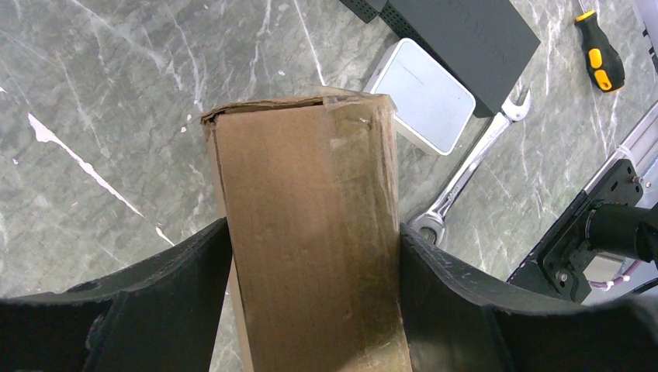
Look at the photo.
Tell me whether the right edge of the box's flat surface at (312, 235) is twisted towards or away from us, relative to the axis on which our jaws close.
Away from us
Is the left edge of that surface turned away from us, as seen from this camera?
No
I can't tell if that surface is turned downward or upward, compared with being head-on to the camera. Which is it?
Downward
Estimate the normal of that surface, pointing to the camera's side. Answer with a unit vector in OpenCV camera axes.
x=0.20, y=0.08, z=-0.98
